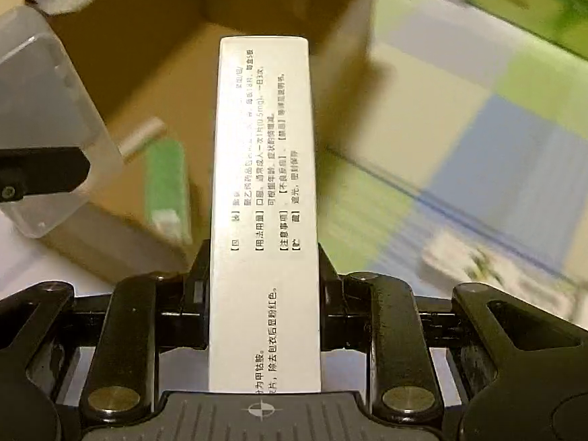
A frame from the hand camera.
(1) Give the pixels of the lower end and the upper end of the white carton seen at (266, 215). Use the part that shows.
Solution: (258, 393) and (272, 36)
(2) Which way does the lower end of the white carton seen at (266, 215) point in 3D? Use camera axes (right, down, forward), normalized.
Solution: x=-0.01, y=0.95, z=-0.32
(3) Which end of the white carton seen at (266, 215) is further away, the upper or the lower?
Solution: upper
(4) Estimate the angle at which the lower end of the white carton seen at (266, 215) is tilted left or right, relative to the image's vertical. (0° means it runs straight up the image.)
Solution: left by 2 deg
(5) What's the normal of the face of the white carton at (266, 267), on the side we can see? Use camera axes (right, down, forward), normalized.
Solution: x=0.03, y=-0.33, z=-0.94
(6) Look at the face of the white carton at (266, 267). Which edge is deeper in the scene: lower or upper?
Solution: upper
